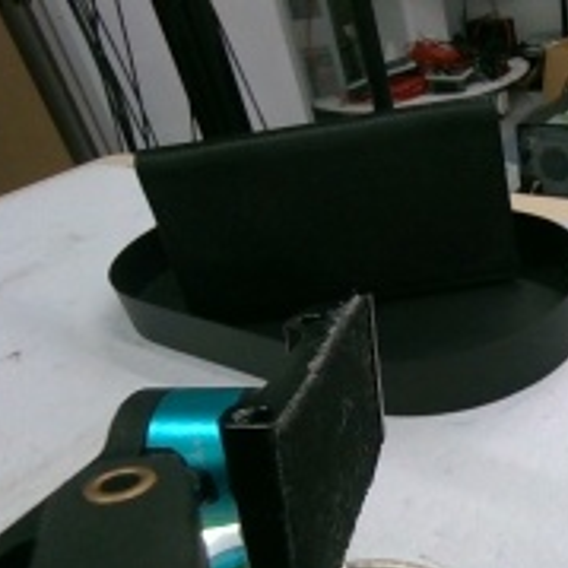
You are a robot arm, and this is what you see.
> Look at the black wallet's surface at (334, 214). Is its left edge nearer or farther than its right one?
farther
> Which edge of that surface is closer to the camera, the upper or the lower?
upper
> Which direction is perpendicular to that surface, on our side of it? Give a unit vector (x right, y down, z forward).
[-0.24, 0.33, -0.92]
